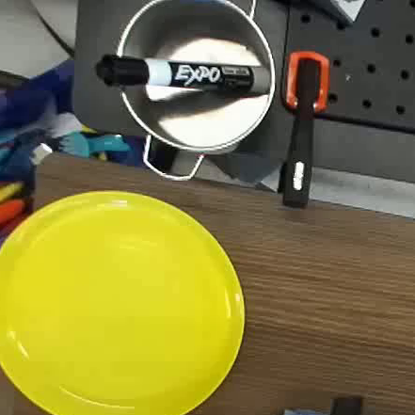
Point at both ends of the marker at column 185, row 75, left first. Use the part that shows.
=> column 96, row 68 and column 267, row 82
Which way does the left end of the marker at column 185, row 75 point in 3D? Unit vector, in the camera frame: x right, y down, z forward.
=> [-0.97, 0.04, -0.24]
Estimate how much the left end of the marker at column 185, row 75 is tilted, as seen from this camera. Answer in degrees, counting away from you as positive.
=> -13
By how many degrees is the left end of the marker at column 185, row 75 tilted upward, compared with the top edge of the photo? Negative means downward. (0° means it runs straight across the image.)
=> 5
